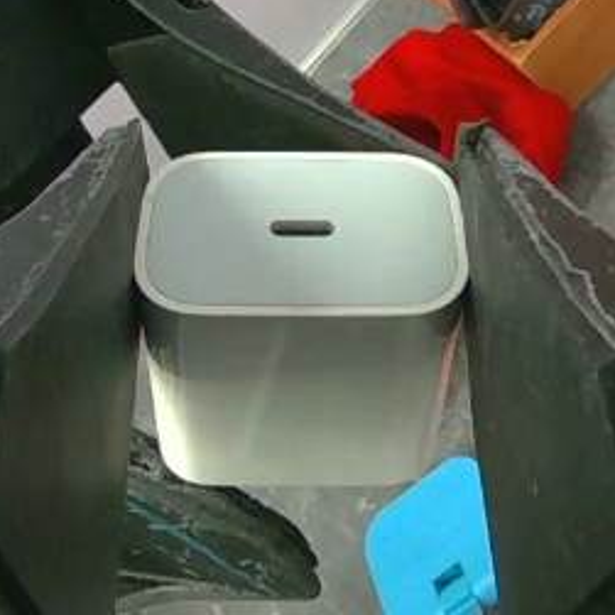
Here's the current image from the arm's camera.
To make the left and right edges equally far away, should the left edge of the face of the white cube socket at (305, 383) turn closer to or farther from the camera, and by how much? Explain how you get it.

Normal (right, down, forward): x=0.02, y=0.78, z=-0.62
Result: turn it farther from the camera by 2 deg

